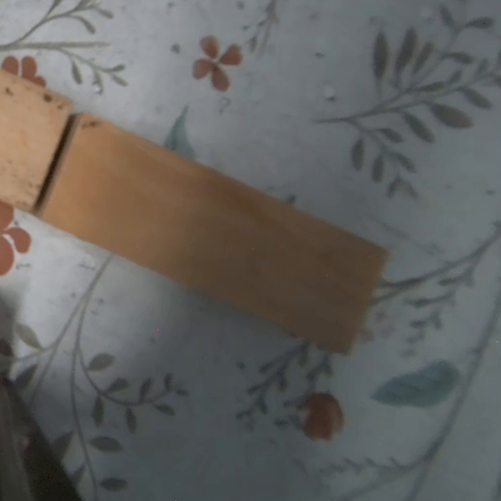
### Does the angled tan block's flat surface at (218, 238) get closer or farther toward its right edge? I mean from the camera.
Farther

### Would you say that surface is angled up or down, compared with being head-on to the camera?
Down

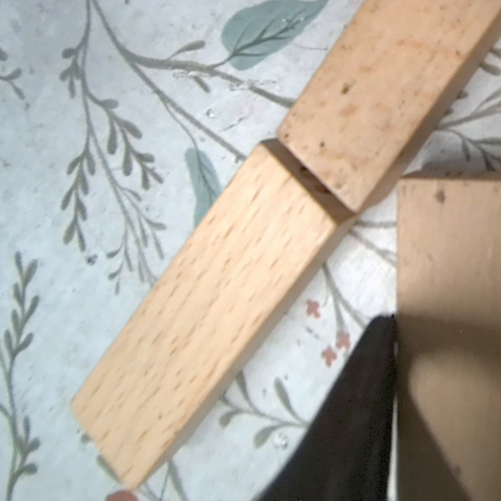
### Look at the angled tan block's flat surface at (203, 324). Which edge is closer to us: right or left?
The right edge

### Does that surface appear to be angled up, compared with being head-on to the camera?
No

